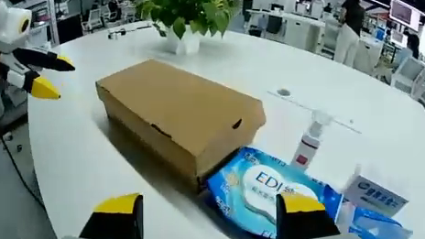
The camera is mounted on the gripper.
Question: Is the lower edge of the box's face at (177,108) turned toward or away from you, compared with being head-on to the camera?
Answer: Toward

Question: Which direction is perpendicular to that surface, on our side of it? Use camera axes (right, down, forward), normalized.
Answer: [0.02, -0.79, -0.62]

